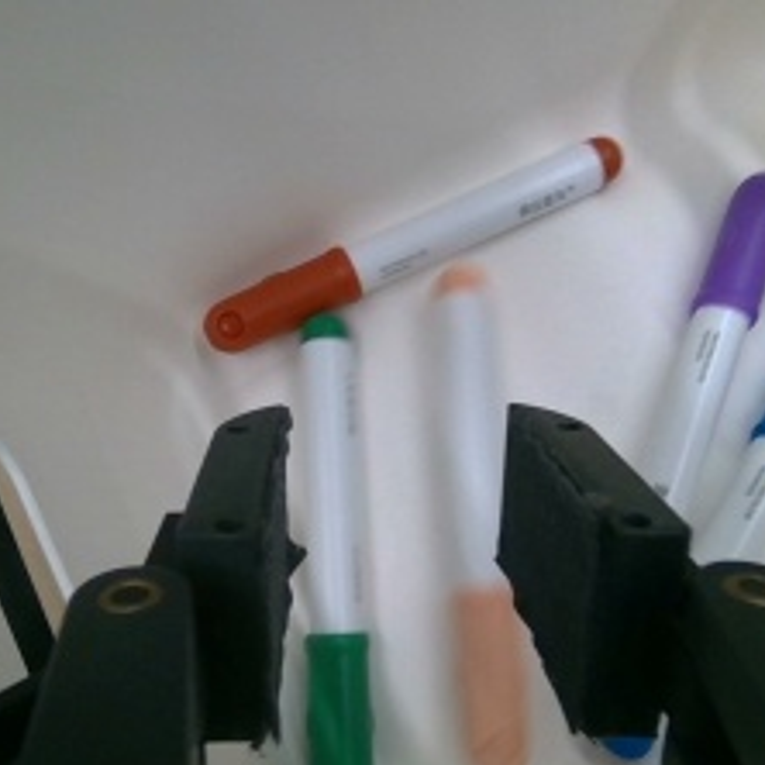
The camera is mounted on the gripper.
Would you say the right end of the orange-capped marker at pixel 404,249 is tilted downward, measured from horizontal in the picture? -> no
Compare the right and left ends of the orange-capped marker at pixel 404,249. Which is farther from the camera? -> right
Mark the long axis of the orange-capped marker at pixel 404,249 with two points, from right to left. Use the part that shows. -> 620,151 and 207,338
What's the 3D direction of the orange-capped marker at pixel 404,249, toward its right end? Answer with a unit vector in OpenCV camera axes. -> (0.90, -0.42, 0.13)
